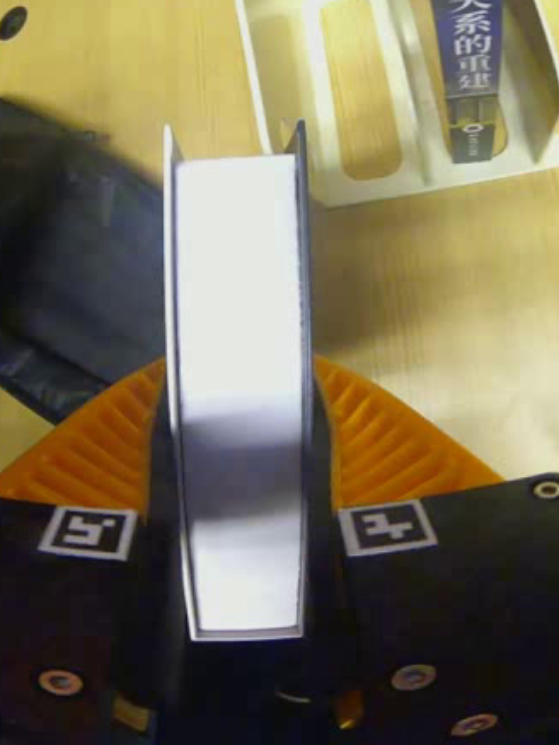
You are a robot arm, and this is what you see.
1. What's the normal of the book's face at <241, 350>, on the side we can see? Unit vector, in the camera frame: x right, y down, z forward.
x=0.03, y=0.09, z=-1.00
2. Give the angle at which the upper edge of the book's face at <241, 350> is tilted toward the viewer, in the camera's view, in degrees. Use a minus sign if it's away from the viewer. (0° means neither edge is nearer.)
3
